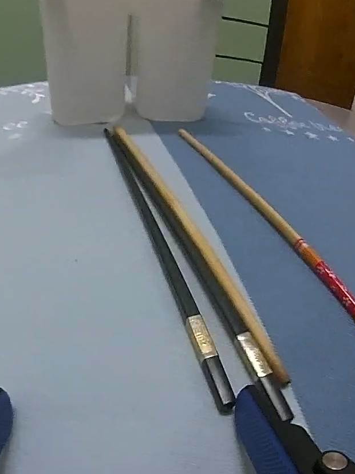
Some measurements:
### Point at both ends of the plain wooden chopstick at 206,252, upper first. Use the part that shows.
114,127 and 287,384

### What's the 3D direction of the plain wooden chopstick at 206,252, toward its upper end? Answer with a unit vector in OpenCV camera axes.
x=-0.40, y=-0.63, z=0.67

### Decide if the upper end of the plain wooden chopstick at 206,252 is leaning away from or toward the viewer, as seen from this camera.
Away

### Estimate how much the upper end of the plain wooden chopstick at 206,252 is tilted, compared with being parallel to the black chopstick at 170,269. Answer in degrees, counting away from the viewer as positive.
-3

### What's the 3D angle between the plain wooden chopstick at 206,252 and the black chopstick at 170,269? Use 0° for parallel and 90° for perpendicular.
5 degrees

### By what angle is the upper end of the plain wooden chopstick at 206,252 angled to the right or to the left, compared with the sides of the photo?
Left by 34 degrees

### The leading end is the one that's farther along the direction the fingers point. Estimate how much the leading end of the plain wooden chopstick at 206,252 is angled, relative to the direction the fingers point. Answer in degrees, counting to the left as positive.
21

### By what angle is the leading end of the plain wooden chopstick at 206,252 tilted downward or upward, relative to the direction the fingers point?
Up by 35 degrees

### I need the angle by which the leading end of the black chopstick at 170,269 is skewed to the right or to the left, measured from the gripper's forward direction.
Left by 15 degrees

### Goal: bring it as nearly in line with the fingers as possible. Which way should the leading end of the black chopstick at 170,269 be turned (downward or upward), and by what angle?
Turn it down by 34 degrees

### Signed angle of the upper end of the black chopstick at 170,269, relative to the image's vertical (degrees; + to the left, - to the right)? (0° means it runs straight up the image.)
24

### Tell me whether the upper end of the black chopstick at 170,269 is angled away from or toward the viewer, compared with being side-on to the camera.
Away

